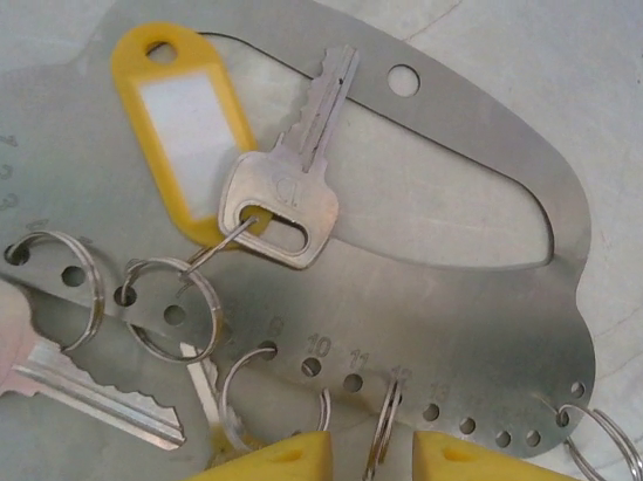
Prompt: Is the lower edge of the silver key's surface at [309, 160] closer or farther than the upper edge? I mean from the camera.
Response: Closer.

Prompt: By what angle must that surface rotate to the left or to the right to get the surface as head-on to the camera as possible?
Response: Turn it left by 9°.

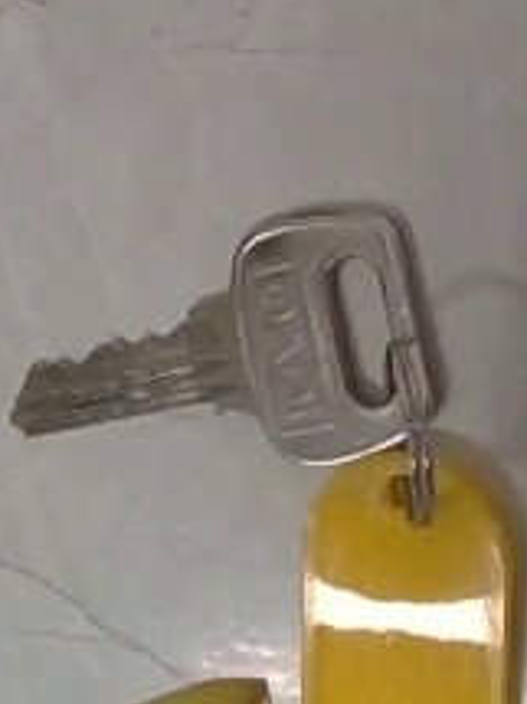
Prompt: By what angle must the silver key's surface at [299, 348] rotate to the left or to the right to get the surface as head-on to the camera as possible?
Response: Turn it right by 31°.

